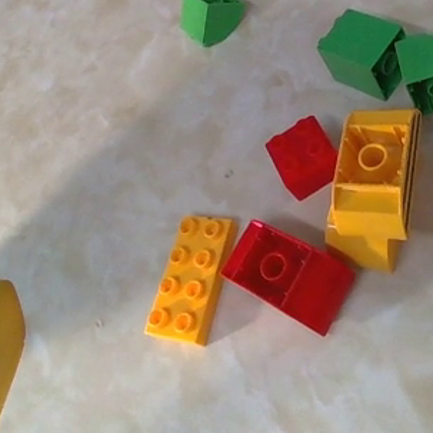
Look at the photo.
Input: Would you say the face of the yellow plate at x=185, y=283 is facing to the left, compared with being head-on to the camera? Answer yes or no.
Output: Yes
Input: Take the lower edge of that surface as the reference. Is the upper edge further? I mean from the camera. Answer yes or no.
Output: Yes
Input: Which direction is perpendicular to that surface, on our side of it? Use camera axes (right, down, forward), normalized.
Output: [-0.46, -0.40, -0.79]
